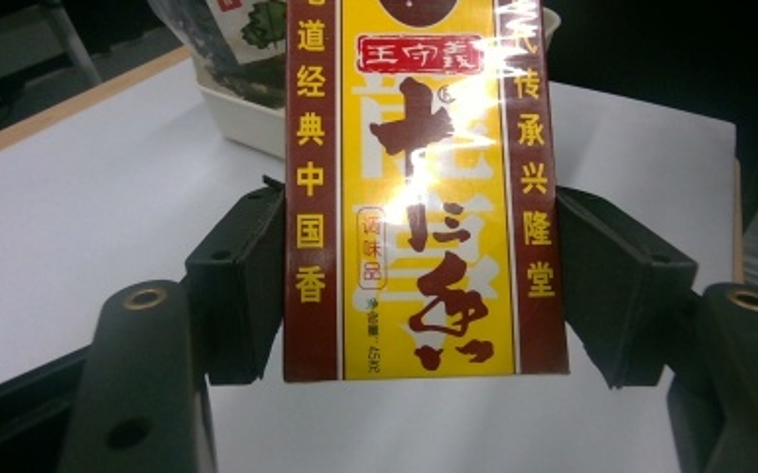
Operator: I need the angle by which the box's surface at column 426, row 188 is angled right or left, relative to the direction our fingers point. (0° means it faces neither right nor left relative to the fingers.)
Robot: Right by 3 degrees.
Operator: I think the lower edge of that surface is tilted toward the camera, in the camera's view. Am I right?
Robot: Yep.
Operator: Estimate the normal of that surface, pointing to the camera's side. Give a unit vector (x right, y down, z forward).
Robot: [0.01, -0.15, -0.99]
